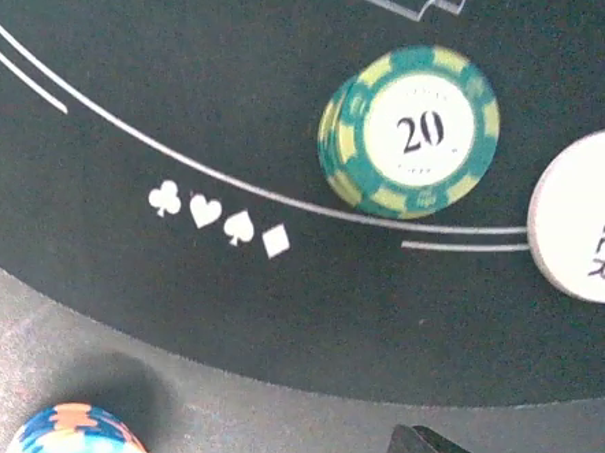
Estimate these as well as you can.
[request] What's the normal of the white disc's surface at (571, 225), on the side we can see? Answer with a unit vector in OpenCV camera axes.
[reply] (0.20, 0.02, -0.98)
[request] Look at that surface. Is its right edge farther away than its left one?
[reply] yep
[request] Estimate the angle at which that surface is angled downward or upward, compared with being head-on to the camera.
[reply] 2 deg down
